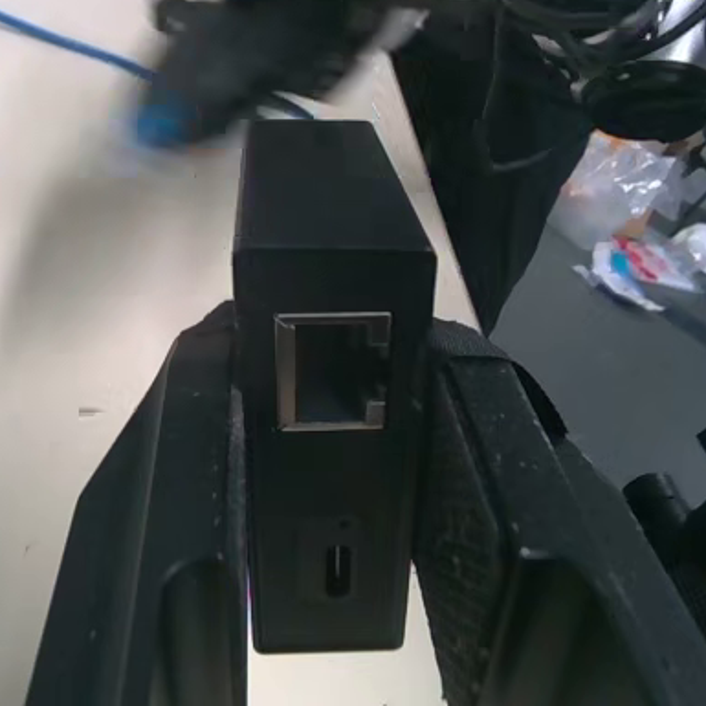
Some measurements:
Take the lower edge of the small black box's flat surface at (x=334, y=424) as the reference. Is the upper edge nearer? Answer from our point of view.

yes

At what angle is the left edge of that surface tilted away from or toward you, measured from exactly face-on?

toward by 7 degrees

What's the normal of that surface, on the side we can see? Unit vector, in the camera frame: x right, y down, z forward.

[0.13, 0.41, -0.90]

